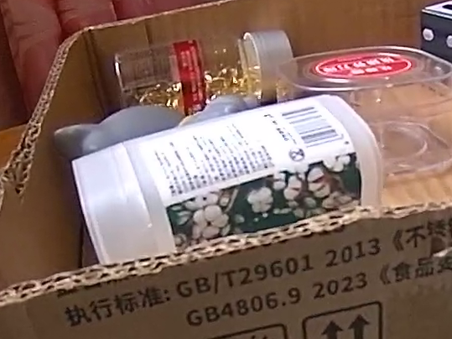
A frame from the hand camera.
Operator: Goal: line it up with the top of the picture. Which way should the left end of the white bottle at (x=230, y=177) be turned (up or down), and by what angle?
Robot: Turn it up by 16°
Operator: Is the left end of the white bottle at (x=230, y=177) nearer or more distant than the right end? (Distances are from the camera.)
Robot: Nearer
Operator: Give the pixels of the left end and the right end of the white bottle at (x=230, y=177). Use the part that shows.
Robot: (x=85, y=221) and (x=377, y=140)
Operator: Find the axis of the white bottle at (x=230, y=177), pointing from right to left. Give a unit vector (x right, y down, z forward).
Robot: x=-0.94, y=0.26, z=-0.21
